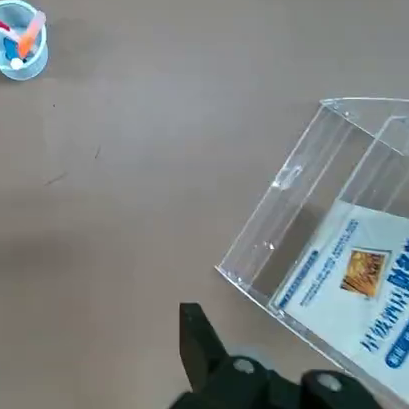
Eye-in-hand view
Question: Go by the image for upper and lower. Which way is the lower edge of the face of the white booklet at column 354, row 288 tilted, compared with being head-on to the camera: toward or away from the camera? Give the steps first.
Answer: Normal (right, down, forward): x=-0.73, y=-0.44, z=-0.52
Result: toward the camera

